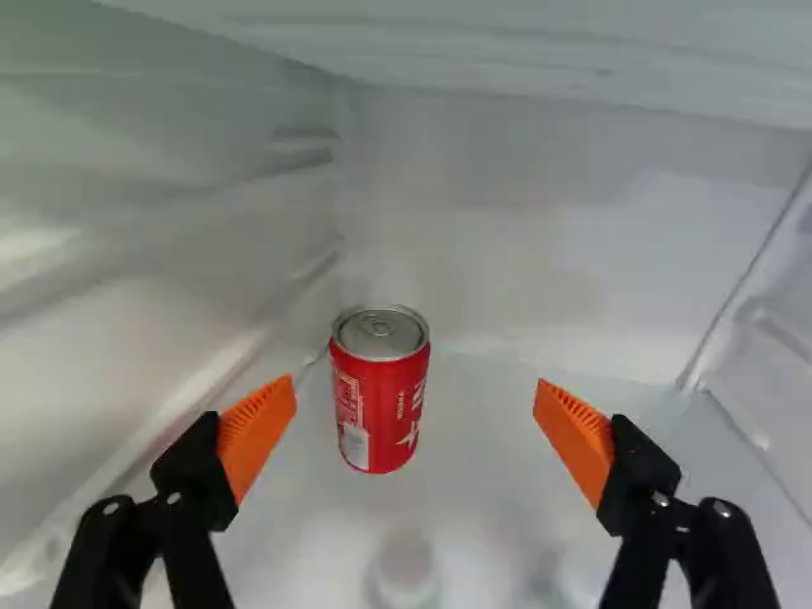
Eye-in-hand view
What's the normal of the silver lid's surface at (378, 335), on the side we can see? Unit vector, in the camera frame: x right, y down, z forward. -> x=0.05, y=-0.78, z=-0.62
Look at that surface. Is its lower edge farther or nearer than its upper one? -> Nearer
